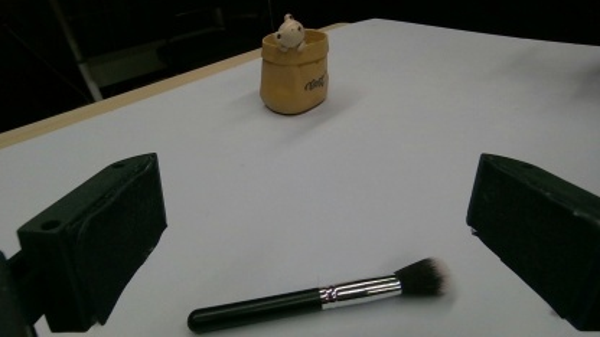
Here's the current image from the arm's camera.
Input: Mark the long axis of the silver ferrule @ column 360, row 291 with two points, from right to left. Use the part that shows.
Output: column 400, row 284 and column 320, row 298
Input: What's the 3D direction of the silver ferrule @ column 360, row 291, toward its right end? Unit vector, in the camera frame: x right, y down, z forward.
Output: x=0.99, y=-0.14, z=0.10
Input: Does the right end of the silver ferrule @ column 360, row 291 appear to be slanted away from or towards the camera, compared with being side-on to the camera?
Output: Away
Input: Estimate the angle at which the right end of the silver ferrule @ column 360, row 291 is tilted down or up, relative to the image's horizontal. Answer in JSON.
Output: {"direction": "up", "degrees": 10}
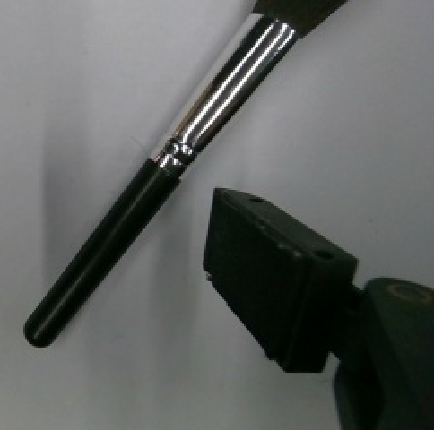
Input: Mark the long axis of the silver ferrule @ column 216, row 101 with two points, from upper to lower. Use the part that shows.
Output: column 278, row 19 and column 164, row 169
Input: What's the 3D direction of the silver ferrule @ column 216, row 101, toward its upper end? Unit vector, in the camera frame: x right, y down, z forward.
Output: x=0.62, y=-0.79, z=-0.05
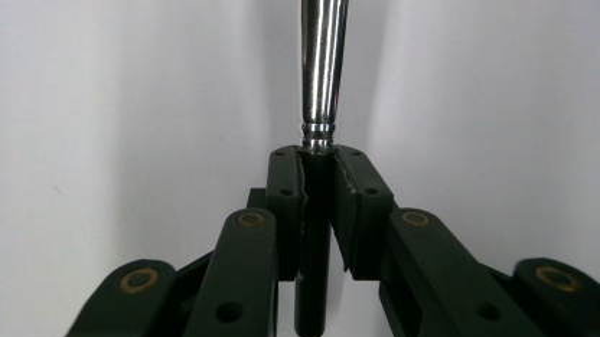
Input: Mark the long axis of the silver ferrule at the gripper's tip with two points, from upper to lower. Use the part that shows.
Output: column 325, row 0 and column 317, row 153
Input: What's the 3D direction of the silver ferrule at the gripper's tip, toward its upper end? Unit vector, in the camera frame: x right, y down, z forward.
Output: x=0.03, y=-0.91, z=-0.41
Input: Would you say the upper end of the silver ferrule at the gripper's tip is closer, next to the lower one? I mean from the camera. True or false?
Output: True
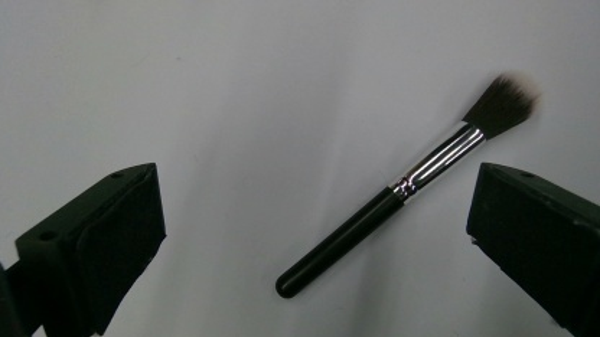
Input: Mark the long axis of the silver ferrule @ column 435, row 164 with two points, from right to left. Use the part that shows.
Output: column 477, row 128 and column 397, row 196
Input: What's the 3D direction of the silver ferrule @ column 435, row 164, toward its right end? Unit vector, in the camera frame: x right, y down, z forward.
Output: x=0.75, y=-0.66, z=-0.02
